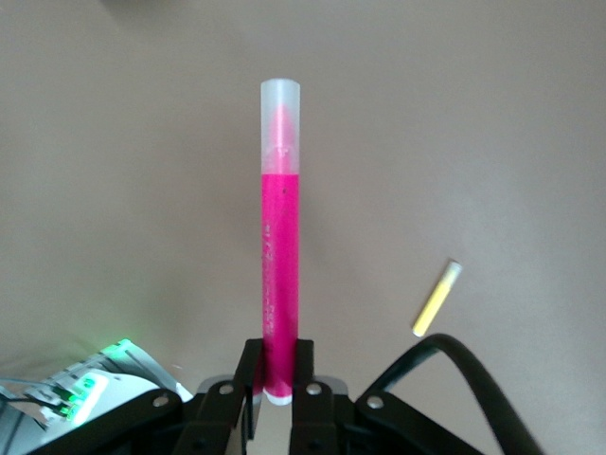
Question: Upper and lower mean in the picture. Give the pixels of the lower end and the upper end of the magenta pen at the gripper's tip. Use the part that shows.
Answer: (279,405) and (281,79)

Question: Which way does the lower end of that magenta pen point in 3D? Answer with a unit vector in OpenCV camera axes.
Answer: (-0.01, 1.00, 0.09)

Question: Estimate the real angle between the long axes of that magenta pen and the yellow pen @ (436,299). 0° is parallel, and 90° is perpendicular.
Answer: 26°

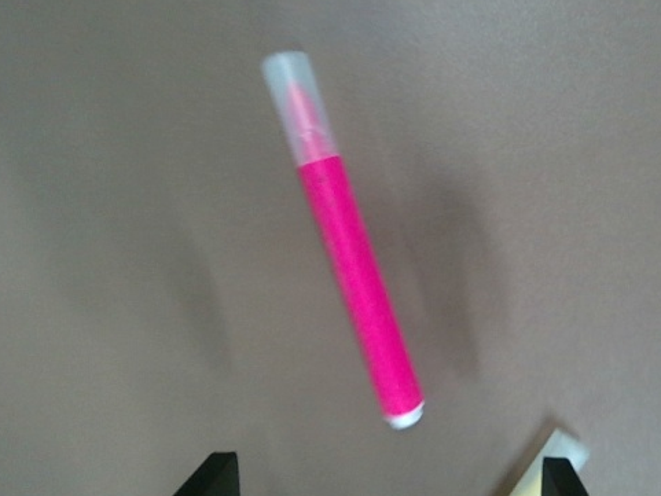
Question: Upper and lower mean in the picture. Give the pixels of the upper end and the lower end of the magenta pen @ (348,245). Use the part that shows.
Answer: (280,52) and (413,425)

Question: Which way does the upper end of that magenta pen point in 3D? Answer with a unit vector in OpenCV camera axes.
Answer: (-0.33, -0.94, 0.04)

